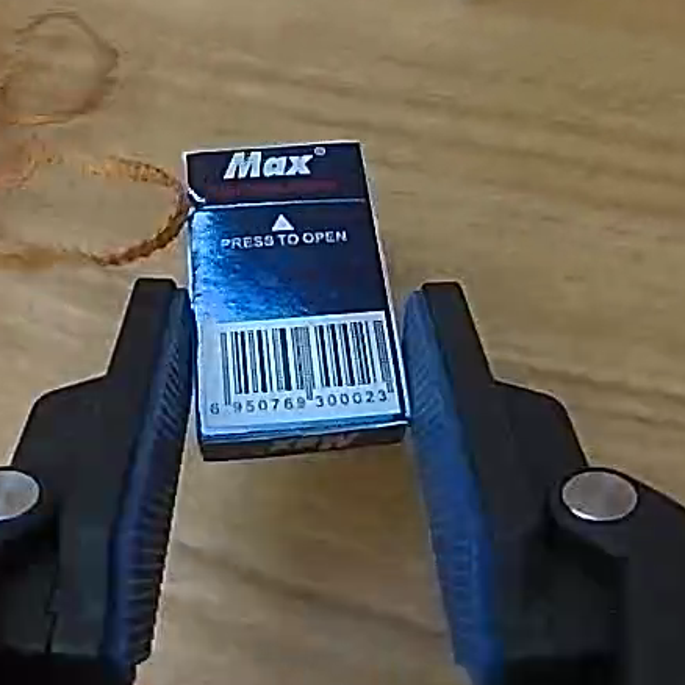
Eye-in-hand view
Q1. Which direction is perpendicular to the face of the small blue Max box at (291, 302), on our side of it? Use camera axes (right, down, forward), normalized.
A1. (0.05, -0.36, -0.93)

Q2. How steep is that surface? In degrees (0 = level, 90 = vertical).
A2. 10°

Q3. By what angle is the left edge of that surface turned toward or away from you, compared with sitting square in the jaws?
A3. 0°

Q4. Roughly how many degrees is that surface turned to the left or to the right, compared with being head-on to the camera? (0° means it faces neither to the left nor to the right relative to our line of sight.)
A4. 0°

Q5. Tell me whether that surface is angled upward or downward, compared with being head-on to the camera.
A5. Up

